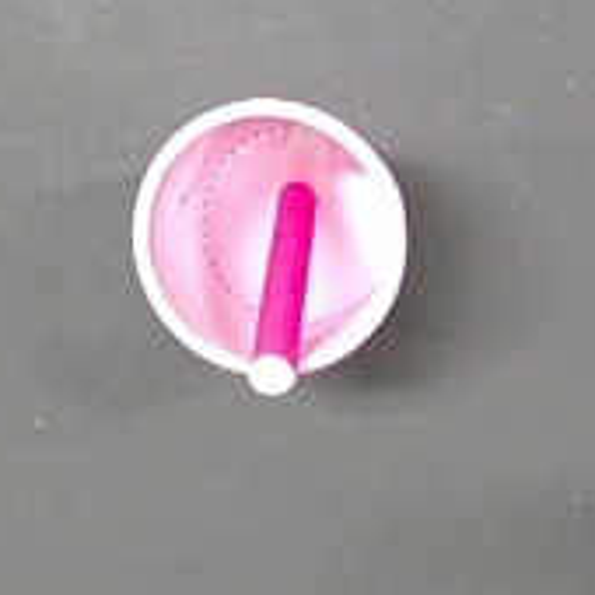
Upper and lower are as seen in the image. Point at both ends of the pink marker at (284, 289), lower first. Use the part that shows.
(269, 394) and (300, 182)

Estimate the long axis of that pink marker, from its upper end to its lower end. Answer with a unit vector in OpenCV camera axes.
[-0.10, 0.69, -0.72]

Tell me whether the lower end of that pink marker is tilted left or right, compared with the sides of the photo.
Left

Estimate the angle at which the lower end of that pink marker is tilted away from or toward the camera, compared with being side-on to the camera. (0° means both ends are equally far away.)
46 deg toward

